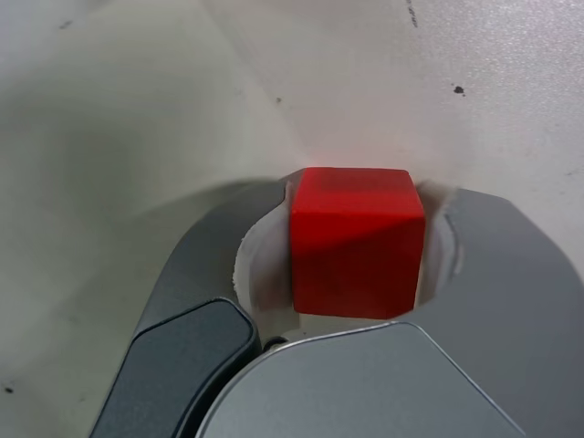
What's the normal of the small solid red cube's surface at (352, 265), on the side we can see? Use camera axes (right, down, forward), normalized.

[-0.14, 0.39, -0.91]

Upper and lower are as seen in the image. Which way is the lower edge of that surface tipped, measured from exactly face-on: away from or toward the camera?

Away.

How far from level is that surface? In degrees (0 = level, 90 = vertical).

4°.

